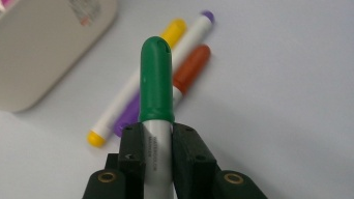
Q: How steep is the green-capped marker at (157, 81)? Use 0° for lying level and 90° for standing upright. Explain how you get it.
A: Ends: lower (156, 122); upper (157, 36)
Axis, upper to lower (right, down, forward): x=0.03, y=0.94, z=-0.35
Up: x=-0.08, y=-0.46, z=-0.88
Result: 7 deg.
